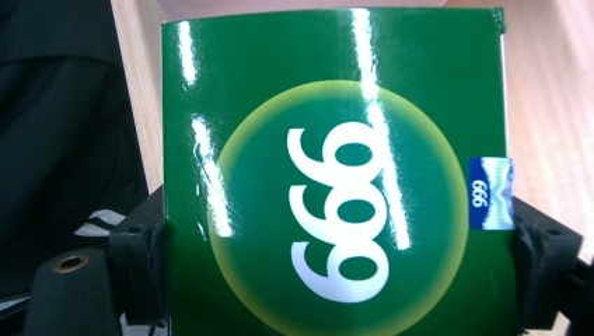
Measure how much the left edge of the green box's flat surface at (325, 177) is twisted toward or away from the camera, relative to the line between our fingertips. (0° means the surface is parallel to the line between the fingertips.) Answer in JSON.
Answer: {"direction": "away", "degrees": 1}
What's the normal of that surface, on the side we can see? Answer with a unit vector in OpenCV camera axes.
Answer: x=0.00, y=-0.01, z=-1.00
